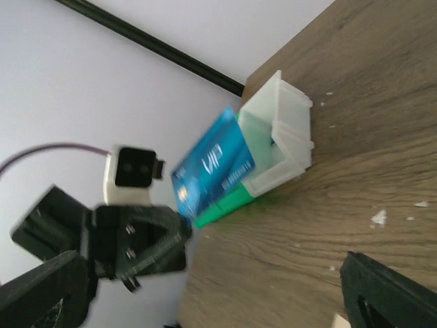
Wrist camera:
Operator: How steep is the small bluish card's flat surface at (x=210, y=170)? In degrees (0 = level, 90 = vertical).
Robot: 26°
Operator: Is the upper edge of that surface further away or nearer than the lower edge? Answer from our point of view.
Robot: further away
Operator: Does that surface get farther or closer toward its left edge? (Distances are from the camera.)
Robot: farther
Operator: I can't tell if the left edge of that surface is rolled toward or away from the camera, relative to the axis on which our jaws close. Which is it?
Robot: away
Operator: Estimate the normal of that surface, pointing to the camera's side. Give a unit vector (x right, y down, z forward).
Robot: [-0.74, -0.11, -0.67]
